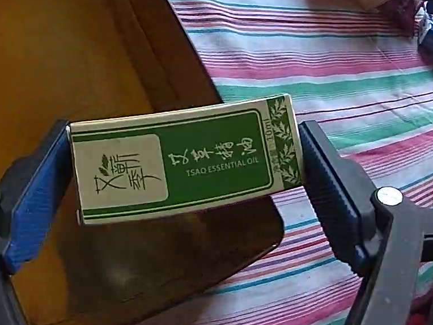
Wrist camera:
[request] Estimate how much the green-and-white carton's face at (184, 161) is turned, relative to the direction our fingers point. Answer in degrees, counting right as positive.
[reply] 5
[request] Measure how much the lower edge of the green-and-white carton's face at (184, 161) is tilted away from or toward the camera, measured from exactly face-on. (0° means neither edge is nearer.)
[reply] 1 degree toward the camera
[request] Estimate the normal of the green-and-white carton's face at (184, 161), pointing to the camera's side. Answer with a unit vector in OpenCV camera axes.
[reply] x=0.17, y=-0.02, z=-0.98
